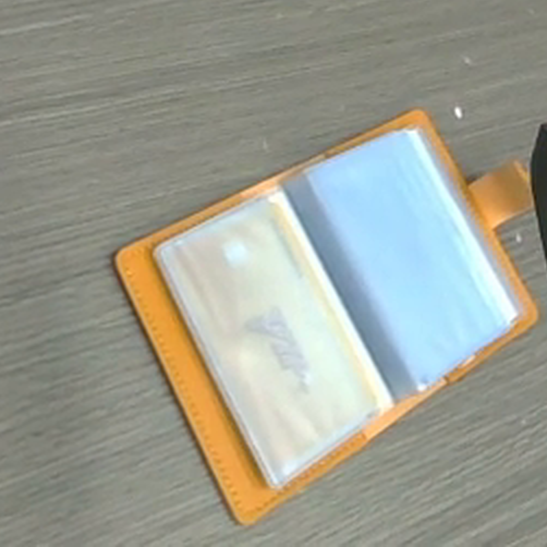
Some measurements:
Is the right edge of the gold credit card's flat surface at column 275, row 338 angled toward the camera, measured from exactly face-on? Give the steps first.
Normal (right, down, forward): x=0.37, y=-0.18, z=-0.91
Result: No
